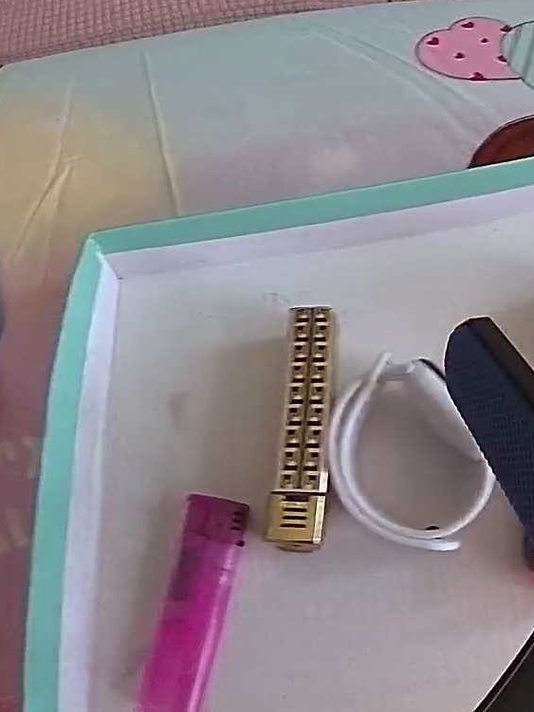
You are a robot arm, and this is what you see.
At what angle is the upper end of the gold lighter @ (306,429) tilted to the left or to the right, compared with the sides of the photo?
5 degrees to the right
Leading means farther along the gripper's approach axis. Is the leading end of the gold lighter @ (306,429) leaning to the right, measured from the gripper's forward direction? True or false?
true
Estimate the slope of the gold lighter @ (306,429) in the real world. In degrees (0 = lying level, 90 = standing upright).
0 degrees
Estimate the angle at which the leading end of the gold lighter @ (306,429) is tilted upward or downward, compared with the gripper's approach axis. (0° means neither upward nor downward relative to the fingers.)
32 degrees upward
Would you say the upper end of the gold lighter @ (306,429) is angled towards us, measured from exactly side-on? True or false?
false
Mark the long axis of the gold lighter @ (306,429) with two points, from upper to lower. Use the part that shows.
(315,305) and (292,550)
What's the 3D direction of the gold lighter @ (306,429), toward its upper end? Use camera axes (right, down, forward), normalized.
x=0.09, y=-0.91, z=0.40
